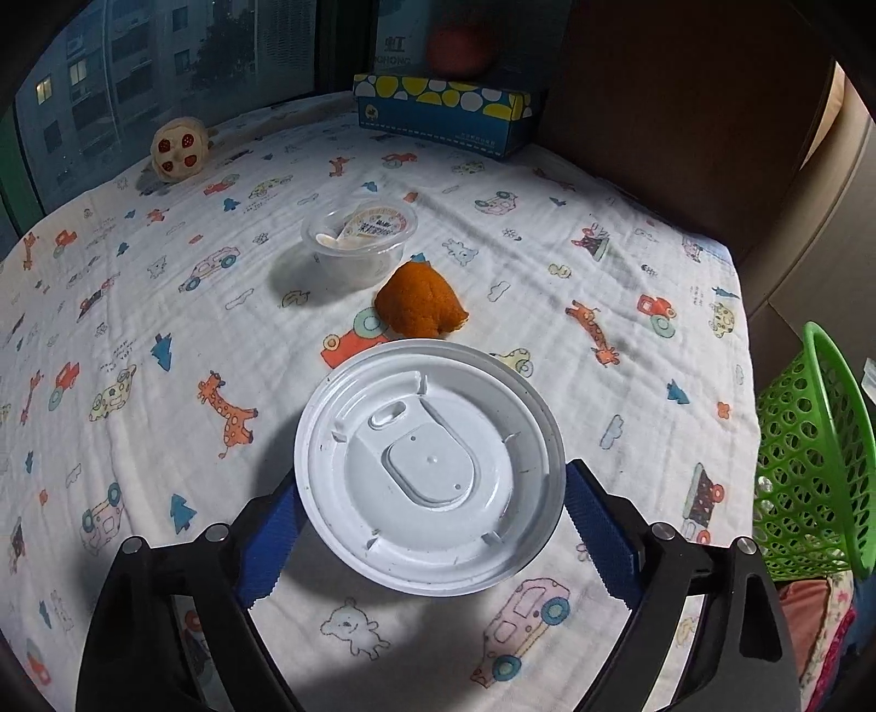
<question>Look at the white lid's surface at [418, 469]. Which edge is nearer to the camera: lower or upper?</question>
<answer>the lower edge</answer>
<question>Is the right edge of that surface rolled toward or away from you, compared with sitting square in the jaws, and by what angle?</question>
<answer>5° away from me</answer>
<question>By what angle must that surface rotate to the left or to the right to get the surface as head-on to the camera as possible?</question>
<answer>turn it 3° to the left</answer>
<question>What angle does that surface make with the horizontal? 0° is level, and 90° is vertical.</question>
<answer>2°</answer>
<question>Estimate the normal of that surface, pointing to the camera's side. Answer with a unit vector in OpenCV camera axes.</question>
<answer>(0.11, -0.58, -0.80)</answer>
